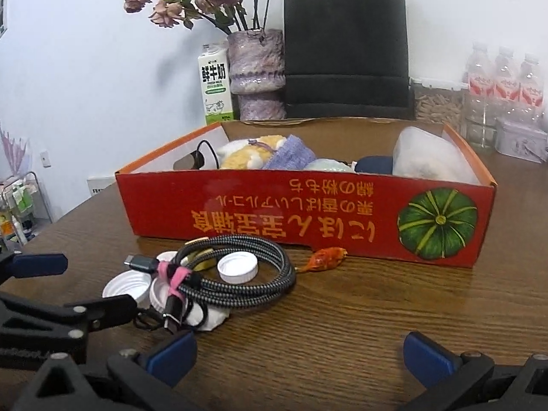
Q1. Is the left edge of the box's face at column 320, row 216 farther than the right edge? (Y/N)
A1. Y

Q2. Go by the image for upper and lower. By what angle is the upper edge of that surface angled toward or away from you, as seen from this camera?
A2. 31° toward

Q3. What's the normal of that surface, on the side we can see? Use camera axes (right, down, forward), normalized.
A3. x=-0.32, y=0.47, z=-0.82

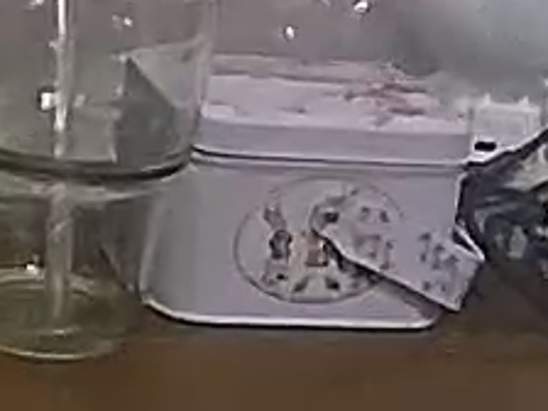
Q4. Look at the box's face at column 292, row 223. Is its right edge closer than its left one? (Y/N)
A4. N

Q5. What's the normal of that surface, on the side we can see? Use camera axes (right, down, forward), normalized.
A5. x=0.33, y=0.21, z=-0.92

